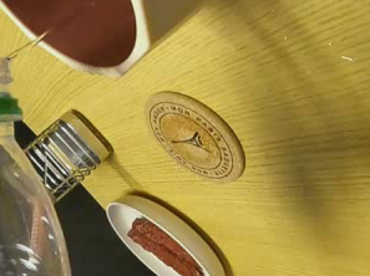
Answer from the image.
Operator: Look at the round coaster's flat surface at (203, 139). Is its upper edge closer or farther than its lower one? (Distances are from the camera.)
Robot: Closer.
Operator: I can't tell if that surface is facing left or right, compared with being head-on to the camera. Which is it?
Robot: Left.
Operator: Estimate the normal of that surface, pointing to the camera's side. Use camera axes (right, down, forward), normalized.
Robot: x=-0.61, y=0.63, z=-0.48
